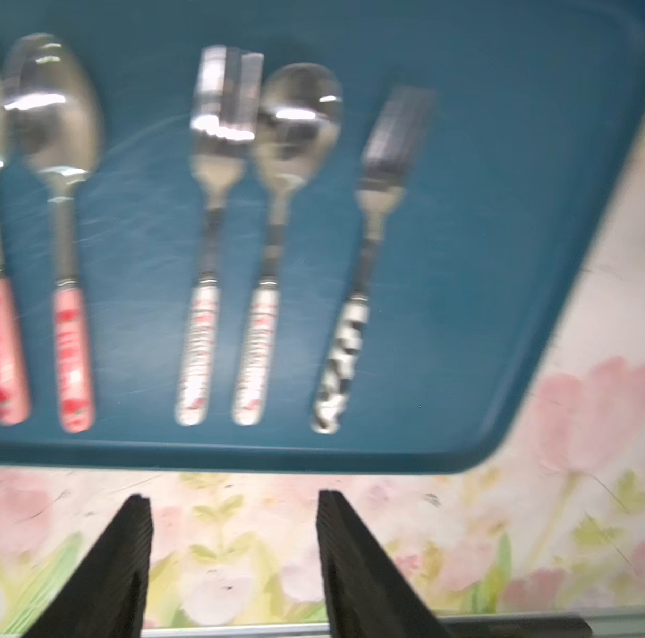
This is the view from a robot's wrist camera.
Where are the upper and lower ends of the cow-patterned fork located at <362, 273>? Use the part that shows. <404, 86> and <326, 435>
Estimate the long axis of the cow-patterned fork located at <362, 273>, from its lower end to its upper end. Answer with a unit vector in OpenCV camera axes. x=0.19, y=-0.93, z=-0.30
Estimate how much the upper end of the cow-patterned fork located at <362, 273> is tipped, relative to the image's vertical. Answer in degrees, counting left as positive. -13
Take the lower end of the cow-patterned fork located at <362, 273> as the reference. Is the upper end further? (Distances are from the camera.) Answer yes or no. No
